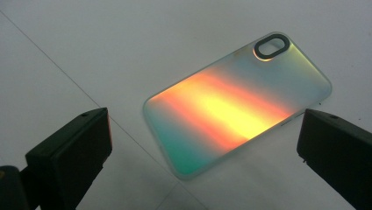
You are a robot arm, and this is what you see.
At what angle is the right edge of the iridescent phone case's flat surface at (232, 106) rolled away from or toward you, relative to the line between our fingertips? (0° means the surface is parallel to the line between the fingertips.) toward me by 5 degrees
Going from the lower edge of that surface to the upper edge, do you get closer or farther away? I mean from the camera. farther away
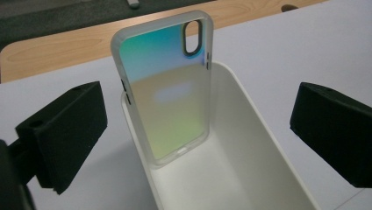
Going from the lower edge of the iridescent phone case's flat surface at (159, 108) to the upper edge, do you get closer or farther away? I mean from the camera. closer
